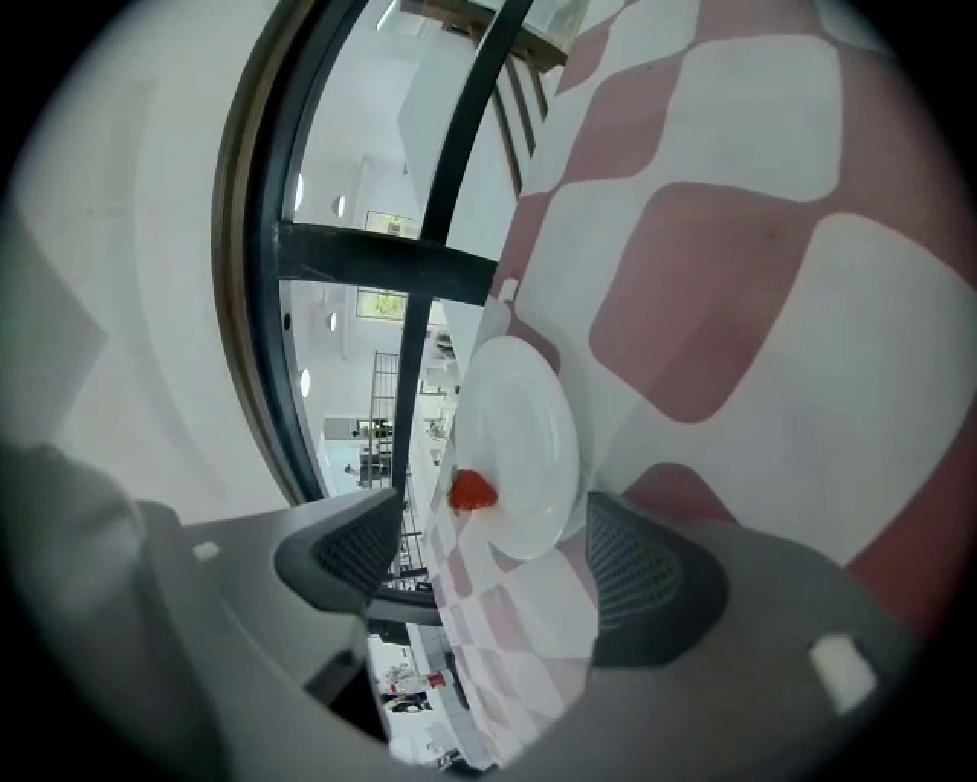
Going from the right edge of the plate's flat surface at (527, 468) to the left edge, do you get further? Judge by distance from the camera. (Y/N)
Y
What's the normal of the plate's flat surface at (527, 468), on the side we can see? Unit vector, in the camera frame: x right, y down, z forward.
x=-0.88, y=-0.02, z=-0.48
